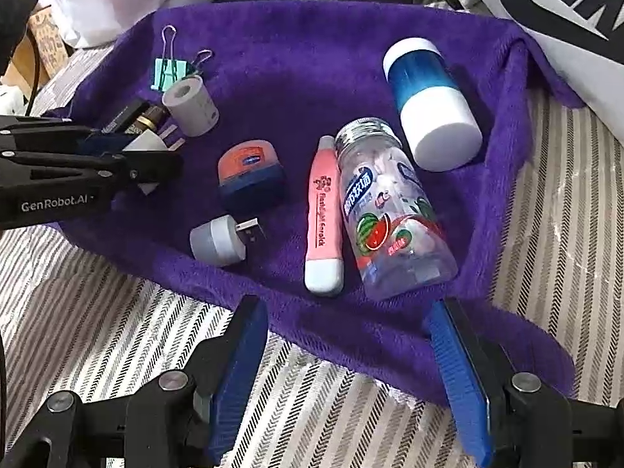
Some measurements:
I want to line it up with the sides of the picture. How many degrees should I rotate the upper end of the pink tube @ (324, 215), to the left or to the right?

0 degrees

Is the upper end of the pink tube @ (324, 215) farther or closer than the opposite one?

farther

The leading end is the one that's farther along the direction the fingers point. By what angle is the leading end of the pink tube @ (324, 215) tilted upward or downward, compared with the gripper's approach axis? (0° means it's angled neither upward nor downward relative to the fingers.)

upward by 42 degrees

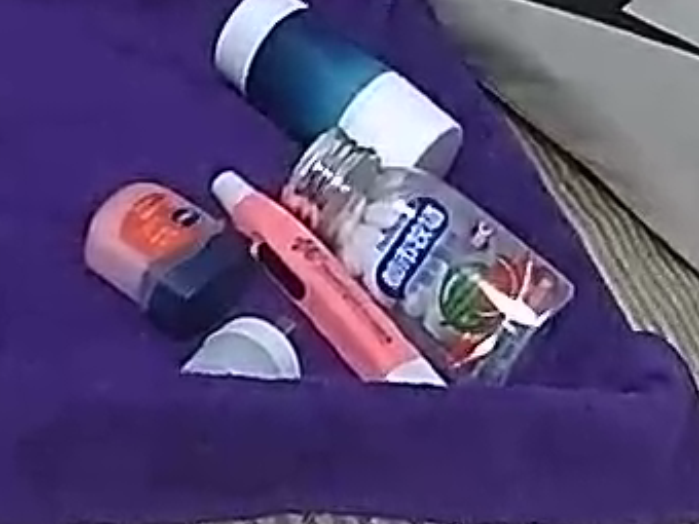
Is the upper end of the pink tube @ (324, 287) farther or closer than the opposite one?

farther

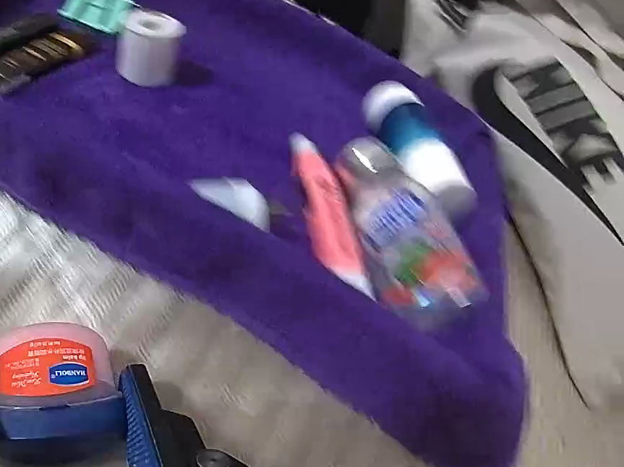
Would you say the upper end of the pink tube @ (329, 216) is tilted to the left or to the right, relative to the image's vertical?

to the left

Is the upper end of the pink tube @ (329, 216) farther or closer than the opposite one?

farther

